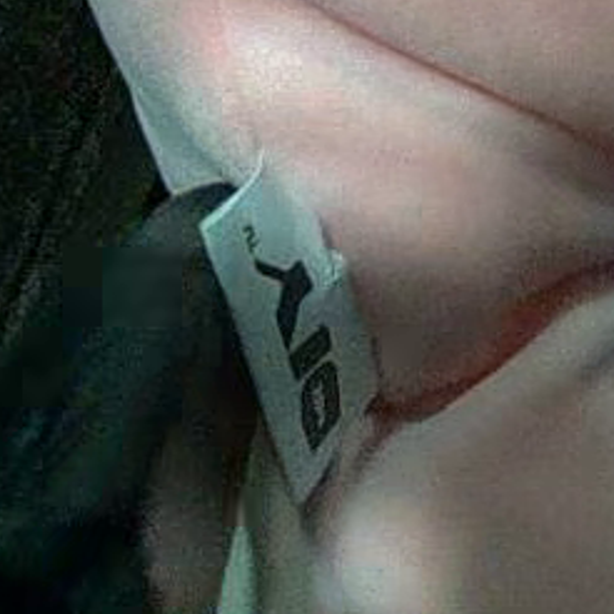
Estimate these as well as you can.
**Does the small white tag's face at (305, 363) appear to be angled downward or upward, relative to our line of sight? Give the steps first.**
Normal (right, down, forward): x=0.67, y=0.27, z=-0.69
Result: down

